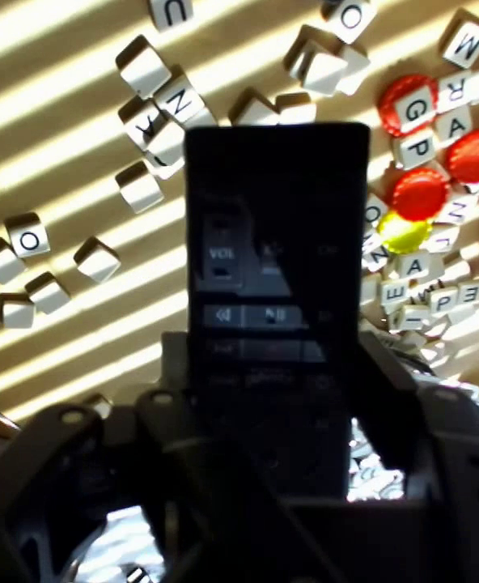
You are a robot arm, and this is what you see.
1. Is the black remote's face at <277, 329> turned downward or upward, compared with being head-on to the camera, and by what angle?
down by 19°
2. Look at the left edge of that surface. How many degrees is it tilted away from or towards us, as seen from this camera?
towards by 7°
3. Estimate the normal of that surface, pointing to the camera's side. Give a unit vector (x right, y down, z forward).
[0.06, 0.26, -0.96]
